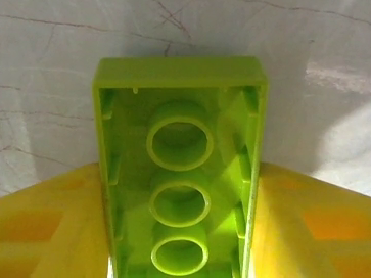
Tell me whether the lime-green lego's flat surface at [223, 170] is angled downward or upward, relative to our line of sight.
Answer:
Down
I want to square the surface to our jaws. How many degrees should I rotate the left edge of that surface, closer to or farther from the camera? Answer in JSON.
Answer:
{"turn": "farther", "degrees": 3}
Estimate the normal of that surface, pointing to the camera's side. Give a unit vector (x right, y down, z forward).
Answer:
(0.08, 0.61, -0.78)
